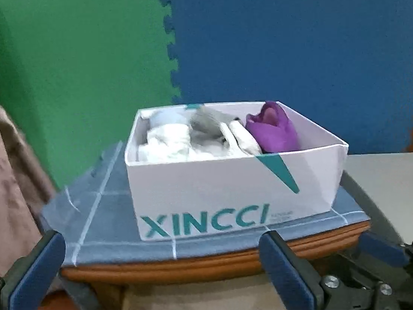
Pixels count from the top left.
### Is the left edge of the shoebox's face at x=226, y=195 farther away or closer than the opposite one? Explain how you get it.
Normal (right, down, forward): [0.17, 0.45, -0.87]
Result: Closer.

